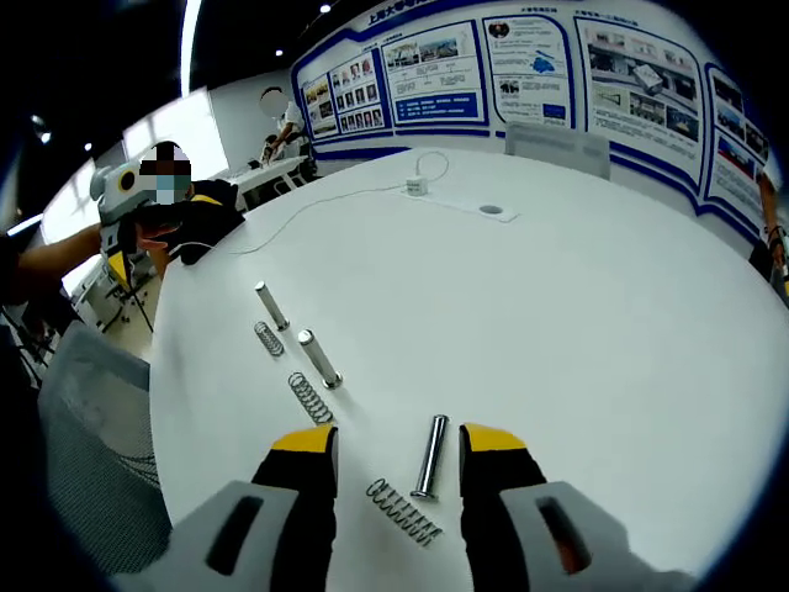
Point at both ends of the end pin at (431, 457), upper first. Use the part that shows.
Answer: (441, 415) and (421, 498)
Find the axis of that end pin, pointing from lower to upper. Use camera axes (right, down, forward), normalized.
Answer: (0.28, -0.63, 0.73)
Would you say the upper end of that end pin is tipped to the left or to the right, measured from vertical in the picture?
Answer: Right.
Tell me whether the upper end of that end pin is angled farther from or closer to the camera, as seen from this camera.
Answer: Farther.
